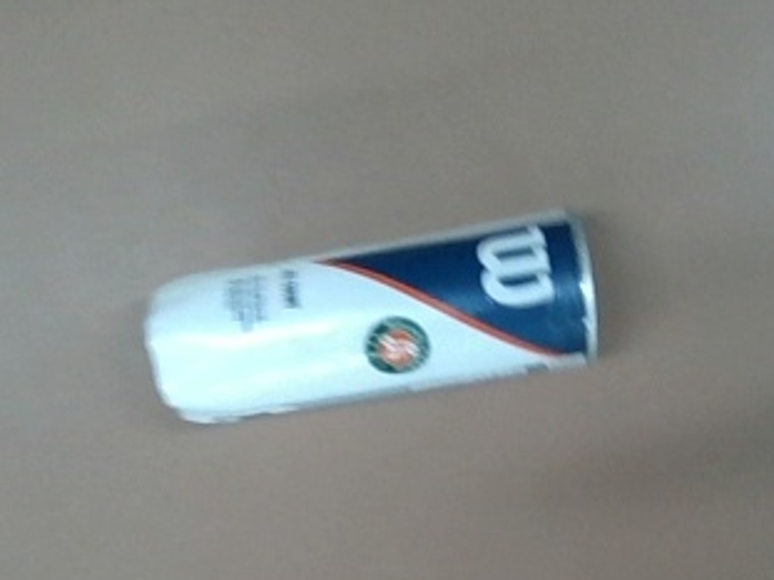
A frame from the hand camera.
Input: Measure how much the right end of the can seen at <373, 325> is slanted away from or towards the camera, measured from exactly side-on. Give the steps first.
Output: Ends: right <593, 284>; left <152, 367>
Axis, left to right (right, down, forward): x=0.98, y=-0.19, z=-0.07
Result: Towards by 6°.
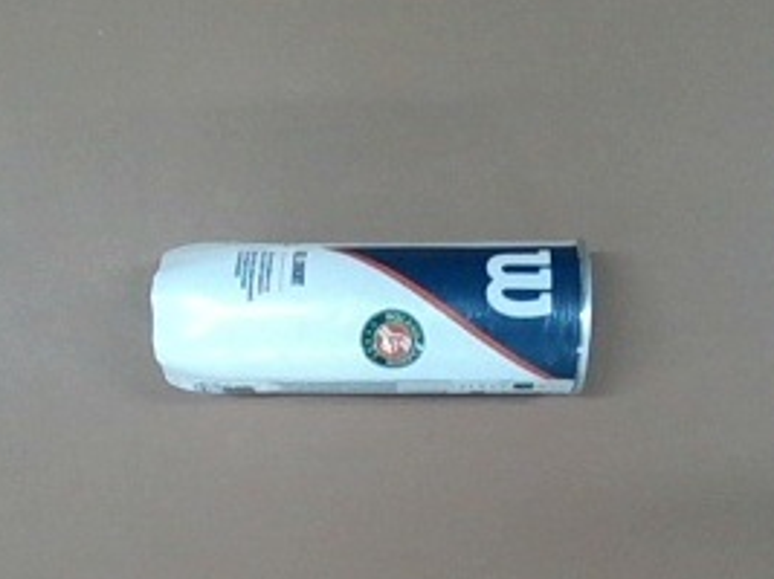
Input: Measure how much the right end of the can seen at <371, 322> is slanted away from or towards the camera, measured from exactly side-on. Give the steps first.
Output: Ends: right <590, 328>; left <152, 317>
Axis, left to right (right, down, forward): x=1.00, y=0.03, z=-0.05
Result: Towards by 4°.
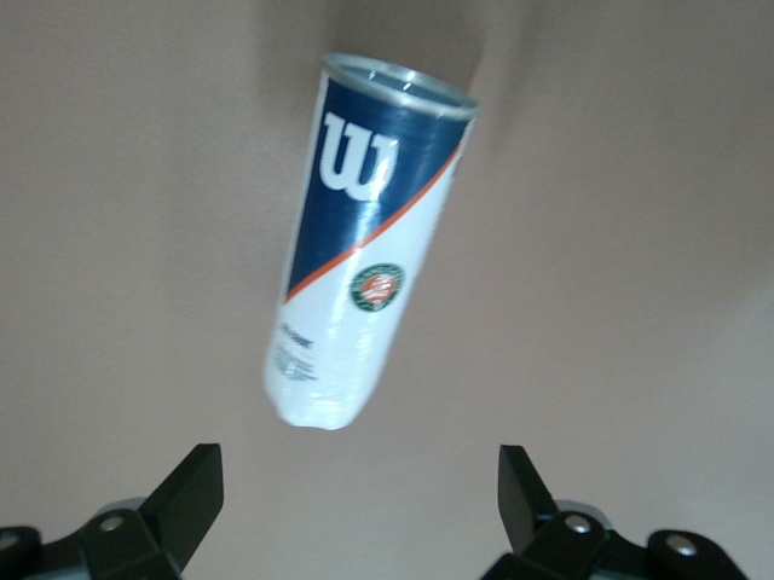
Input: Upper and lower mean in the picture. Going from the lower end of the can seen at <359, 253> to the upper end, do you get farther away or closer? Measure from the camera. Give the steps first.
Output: Ends: upper <416, 71>; lower <305, 427>
Axis, lower to upper (right, down, forward): x=0.29, y=-0.81, z=-0.51
Result: Closer.
